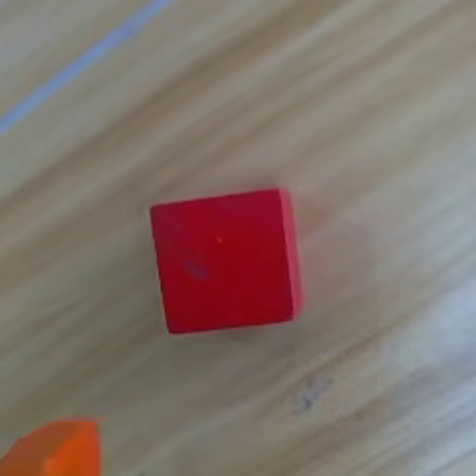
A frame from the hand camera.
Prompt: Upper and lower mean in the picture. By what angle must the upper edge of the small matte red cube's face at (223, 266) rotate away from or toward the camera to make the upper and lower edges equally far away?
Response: turn it away from the camera by 2 degrees

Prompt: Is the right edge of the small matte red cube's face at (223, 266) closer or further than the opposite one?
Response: closer

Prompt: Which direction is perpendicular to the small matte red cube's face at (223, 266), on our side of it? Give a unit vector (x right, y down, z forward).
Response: x=-0.16, y=0.00, z=-0.99

